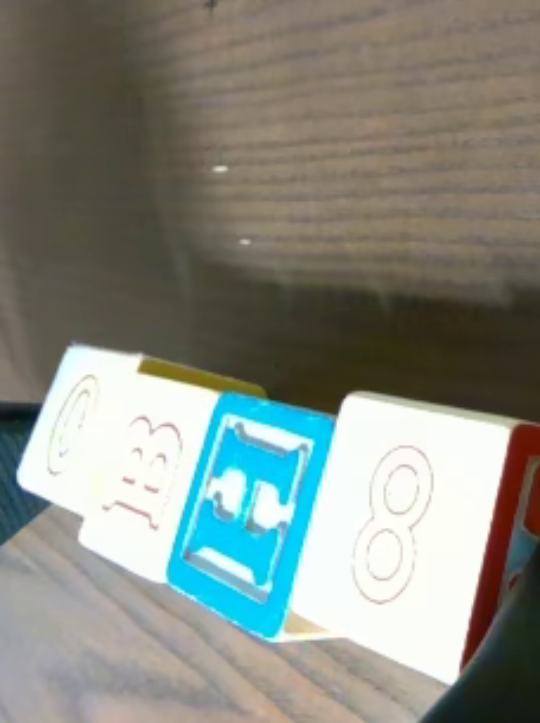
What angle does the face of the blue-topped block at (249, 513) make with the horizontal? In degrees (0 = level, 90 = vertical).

21 degrees

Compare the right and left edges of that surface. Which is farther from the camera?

The left edge

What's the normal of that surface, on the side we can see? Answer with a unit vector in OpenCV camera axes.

x=-0.77, y=-0.22, z=-0.60

